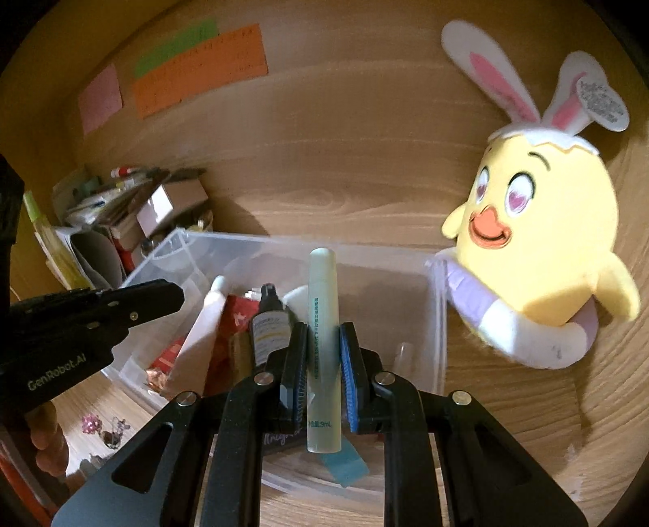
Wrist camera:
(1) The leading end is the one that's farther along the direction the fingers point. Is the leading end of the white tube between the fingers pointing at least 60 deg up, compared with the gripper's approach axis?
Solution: no
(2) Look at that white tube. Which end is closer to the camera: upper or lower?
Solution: lower
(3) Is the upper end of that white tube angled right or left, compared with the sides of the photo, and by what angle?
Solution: 0 deg
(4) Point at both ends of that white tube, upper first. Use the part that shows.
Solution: (323, 248) and (324, 453)
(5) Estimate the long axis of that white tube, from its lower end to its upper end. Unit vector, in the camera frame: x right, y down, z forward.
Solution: [-0.01, -0.83, 0.55]
